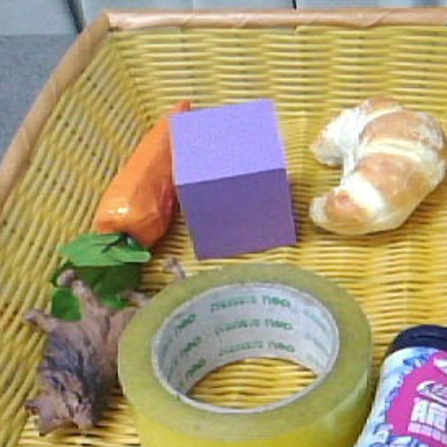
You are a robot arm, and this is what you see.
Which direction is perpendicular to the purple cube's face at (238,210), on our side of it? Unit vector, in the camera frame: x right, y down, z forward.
[0.09, 0.66, -0.74]
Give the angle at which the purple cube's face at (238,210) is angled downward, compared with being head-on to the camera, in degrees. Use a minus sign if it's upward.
41
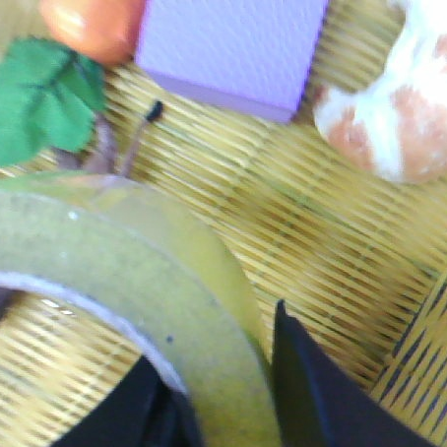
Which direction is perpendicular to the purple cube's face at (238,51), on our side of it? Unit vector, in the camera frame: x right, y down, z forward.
[-0.02, 0.18, -0.98]
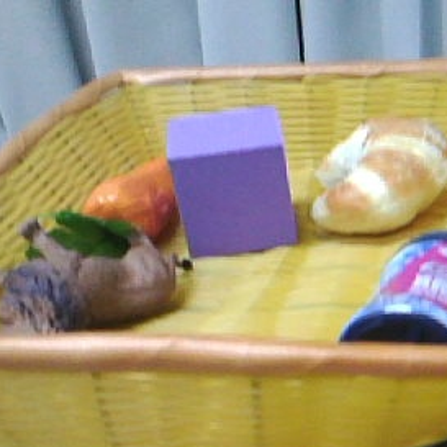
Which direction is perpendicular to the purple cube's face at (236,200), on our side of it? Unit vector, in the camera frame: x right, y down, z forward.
[0.03, 0.43, -0.90]
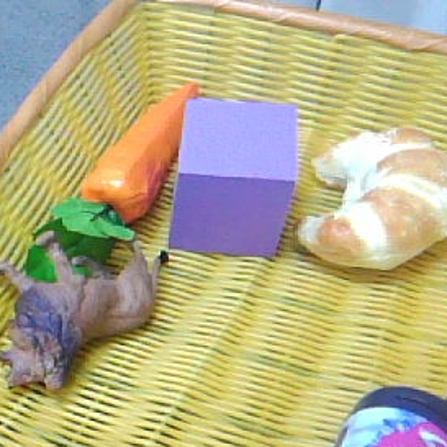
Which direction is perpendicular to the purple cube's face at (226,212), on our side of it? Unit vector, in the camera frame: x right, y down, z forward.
[-0.02, 0.71, -0.71]
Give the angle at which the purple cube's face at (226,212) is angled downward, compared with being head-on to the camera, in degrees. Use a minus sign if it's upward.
44
